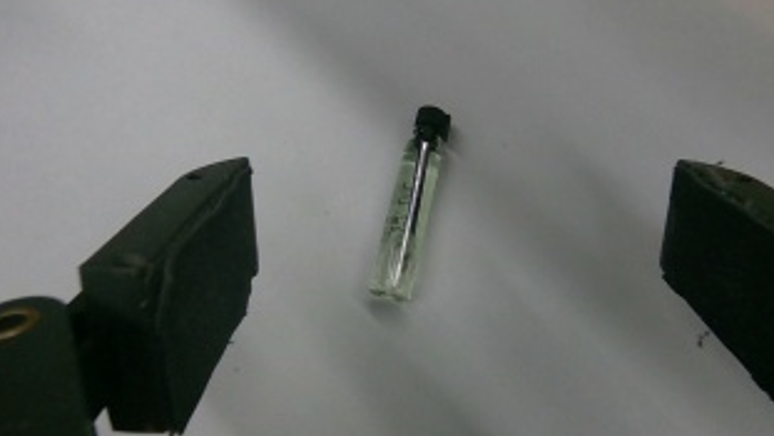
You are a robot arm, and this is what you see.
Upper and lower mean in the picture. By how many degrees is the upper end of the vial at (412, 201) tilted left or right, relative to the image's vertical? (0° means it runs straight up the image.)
14 degrees right

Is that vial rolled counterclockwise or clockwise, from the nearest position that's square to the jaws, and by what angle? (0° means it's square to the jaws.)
17 degrees clockwise

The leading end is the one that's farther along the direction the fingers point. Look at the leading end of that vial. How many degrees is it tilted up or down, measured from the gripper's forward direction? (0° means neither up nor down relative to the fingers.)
48 degrees up

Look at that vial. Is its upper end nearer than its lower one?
nope

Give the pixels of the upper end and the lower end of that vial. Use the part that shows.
(434, 107) and (388, 298)

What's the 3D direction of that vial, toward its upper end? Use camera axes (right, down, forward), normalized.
[0.24, -0.93, 0.28]

